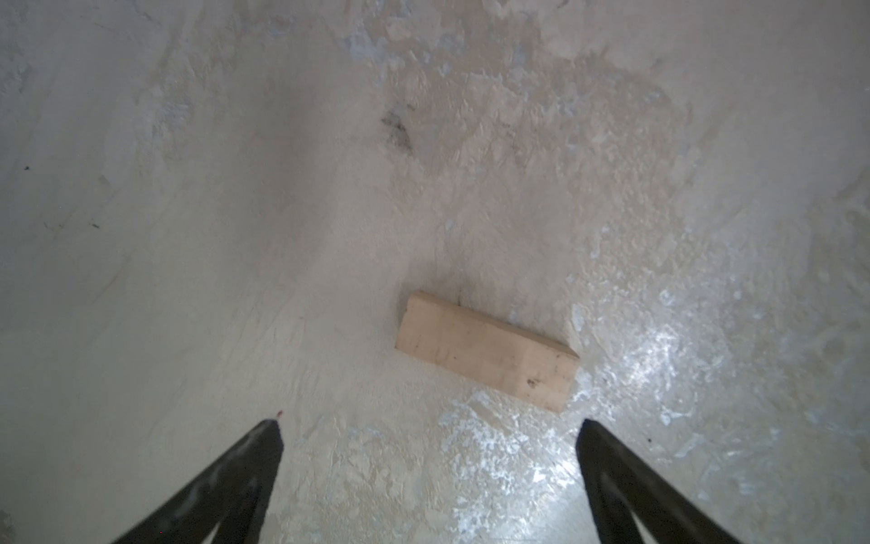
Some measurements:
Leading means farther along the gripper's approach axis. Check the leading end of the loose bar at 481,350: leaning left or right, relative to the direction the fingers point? Left.
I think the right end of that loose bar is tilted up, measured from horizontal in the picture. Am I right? No.
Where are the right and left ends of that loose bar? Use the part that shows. 572,388 and 401,316
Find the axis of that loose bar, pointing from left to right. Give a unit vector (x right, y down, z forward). [0.93, 0.35, -0.10]
